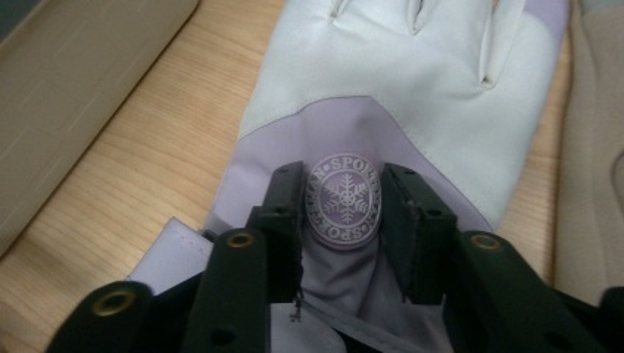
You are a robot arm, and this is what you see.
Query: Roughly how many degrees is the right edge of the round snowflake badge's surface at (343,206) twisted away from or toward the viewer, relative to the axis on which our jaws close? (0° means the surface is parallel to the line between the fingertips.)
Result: 0°
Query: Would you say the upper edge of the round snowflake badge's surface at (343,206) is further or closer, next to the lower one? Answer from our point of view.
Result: Further
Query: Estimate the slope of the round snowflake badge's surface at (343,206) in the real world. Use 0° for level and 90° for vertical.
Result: 11°
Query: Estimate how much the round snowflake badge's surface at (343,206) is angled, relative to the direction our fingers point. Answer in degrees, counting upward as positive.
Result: 34
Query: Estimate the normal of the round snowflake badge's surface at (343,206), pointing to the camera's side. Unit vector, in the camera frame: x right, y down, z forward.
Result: (0.01, -0.29, -0.96)
